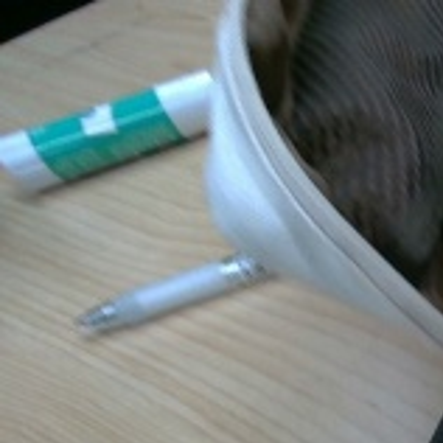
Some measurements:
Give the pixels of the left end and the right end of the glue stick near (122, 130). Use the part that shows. (9, 174) and (220, 91)
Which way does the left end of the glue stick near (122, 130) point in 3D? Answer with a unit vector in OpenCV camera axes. (-0.86, 0.48, 0.16)
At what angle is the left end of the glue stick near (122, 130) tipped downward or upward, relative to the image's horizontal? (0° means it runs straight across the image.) 21 degrees downward.
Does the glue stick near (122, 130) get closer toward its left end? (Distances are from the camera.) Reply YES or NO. NO
